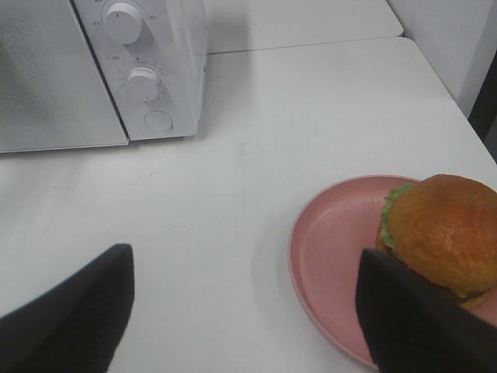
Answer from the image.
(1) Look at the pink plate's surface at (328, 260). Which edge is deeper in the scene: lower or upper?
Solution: The upper edge
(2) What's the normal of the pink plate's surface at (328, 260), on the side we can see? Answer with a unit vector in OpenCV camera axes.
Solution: (-0.05, -0.64, -0.77)
